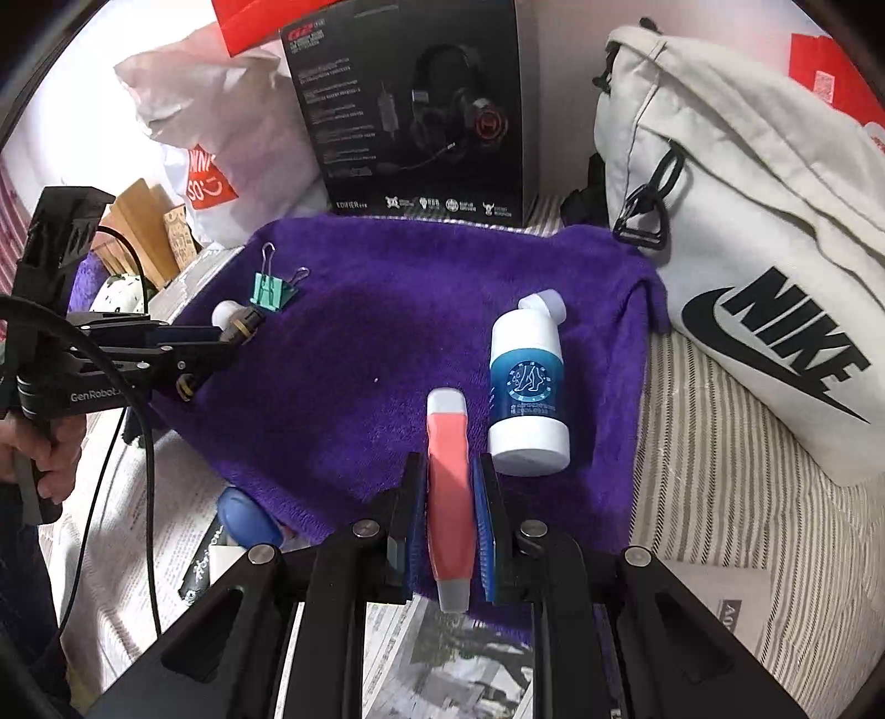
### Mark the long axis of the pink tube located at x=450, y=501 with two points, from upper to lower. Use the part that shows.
x=446, y=388 and x=454, y=612

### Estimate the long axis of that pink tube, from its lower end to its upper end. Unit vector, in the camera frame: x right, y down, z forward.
[-0.02, -0.79, 0.62]

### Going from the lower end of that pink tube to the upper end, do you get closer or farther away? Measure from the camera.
farther away

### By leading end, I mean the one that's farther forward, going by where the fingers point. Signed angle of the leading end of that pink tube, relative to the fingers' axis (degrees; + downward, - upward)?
-40

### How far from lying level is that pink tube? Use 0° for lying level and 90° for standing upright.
1 deg

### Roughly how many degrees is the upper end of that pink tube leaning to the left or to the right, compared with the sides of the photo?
left by 2 deg

